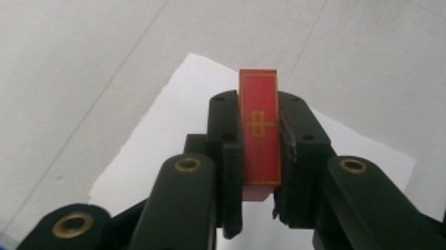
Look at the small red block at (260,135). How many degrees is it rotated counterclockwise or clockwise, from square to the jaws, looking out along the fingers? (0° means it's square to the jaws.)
2° counterclockwise
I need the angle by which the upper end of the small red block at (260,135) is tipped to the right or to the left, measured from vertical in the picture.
3° to the left
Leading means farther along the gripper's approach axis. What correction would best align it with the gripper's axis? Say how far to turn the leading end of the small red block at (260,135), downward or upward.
turn it 62° downward
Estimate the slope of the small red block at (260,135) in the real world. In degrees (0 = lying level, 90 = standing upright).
8°
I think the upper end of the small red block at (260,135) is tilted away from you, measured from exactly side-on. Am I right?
yes
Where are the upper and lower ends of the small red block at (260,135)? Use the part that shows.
(257,69) and (263,200)
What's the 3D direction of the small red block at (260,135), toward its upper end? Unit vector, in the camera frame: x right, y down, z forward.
(-0.02, -0.97, 0.26)
